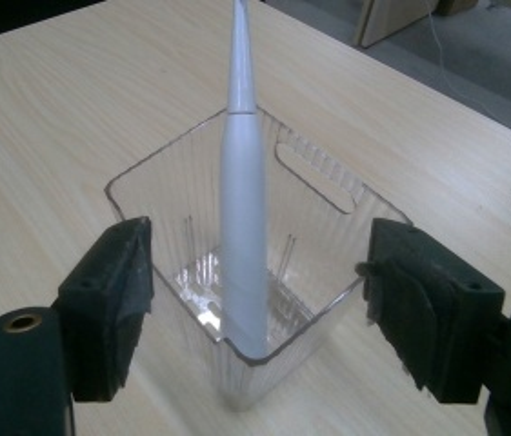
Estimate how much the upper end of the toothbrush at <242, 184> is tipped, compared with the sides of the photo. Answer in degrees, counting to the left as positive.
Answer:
1
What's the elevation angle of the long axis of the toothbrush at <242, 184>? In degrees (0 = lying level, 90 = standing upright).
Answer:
37 degrees
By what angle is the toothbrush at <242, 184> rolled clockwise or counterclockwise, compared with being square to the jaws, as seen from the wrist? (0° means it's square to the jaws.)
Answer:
CCW by 1 degree
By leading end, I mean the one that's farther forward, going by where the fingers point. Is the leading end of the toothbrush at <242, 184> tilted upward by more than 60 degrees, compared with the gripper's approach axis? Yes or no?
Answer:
yes
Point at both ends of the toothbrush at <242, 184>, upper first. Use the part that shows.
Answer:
<240, 0> and <245, 357>
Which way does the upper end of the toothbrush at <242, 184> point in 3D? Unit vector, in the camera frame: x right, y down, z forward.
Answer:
x=-0.01, y=-1.00, z=0.00
